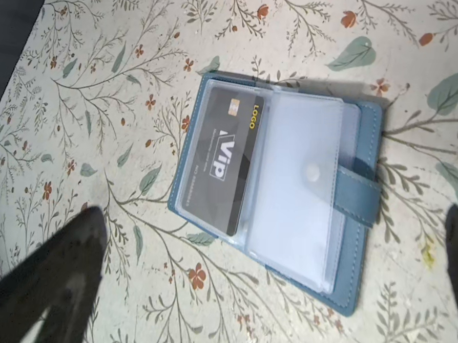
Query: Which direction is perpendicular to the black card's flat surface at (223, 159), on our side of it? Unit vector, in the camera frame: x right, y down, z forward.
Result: (-0.68, -0.03, -0.73)
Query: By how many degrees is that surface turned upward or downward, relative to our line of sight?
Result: Upward by 5 degrees.
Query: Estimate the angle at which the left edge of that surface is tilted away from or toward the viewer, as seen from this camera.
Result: Away from the viewer by 44 degrees.
